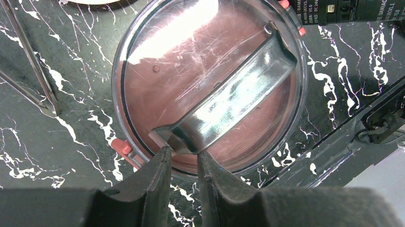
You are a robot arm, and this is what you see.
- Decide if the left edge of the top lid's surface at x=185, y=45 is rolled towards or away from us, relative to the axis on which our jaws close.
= towards
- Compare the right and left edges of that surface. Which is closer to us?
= left
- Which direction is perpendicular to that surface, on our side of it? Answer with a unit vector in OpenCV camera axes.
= (0.25, 0.14, -0.96)
